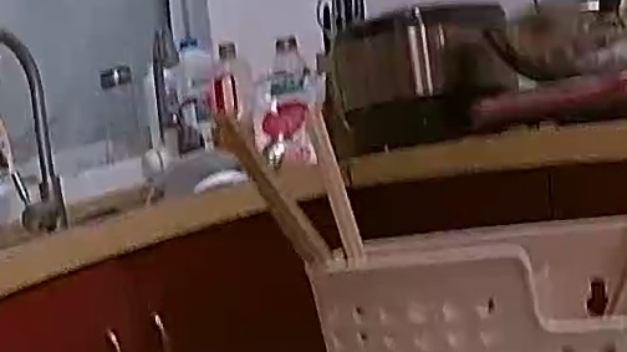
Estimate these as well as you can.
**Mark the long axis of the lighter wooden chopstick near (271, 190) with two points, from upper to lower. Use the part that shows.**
(220, 116) and (322, 265)

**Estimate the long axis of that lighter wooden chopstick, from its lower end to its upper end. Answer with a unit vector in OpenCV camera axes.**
[-0.57, -0.82, -0.09]

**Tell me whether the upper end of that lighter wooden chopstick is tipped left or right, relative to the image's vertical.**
left

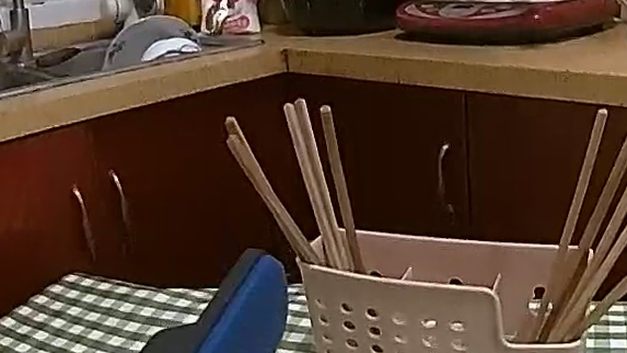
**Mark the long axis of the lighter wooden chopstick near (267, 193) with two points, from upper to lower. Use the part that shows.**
(224, 119) and (313, 266)

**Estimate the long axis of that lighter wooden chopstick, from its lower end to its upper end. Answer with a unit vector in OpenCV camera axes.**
[-0.46, -0.80, -0.39]

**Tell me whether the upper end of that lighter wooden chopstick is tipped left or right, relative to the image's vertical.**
left

